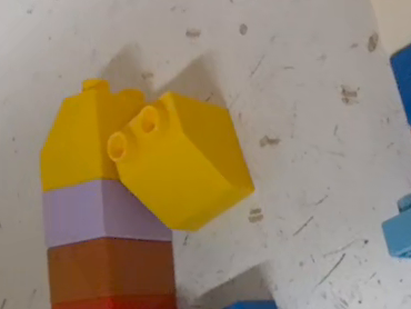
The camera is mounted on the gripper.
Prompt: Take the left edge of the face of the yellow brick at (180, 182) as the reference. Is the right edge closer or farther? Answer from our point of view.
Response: closer

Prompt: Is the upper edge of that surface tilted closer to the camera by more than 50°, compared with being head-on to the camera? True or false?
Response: false

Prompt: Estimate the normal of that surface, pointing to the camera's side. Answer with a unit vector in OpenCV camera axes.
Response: x=-0.24, y=0.57, z=-0.79

